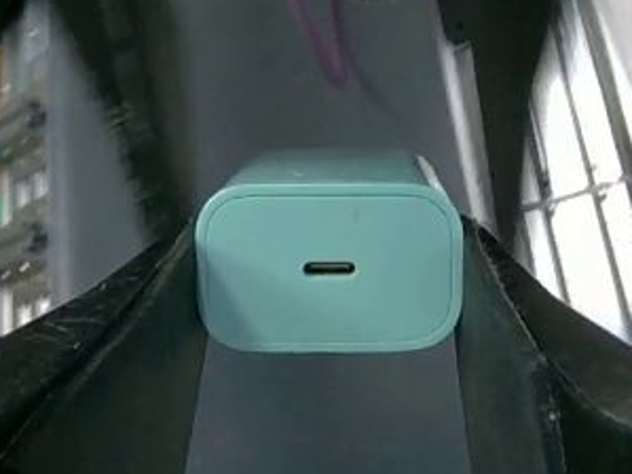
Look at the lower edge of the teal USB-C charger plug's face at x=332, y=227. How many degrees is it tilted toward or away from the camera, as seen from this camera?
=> away from the camera by 14°
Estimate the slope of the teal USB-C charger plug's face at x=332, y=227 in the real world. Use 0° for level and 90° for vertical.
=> 42°
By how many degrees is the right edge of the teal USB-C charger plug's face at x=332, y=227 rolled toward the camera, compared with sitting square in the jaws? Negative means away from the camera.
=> 0
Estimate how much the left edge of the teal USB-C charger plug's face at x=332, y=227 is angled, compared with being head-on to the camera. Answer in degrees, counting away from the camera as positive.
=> 3
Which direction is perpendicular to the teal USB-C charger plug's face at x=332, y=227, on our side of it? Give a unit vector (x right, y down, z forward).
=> x=-0.07, y=0.26, z=-0.96
